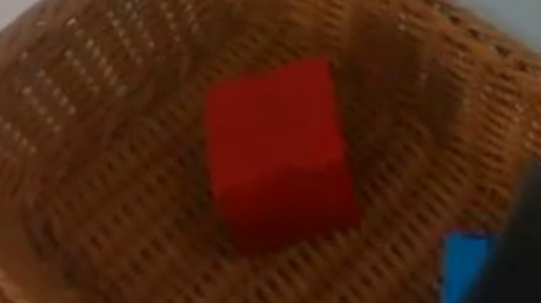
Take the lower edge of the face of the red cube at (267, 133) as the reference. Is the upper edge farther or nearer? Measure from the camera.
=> Farther.
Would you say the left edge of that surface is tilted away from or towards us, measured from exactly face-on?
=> Away.
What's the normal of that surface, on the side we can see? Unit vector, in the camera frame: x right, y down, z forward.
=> (-0.20, -0.51, -0.84)
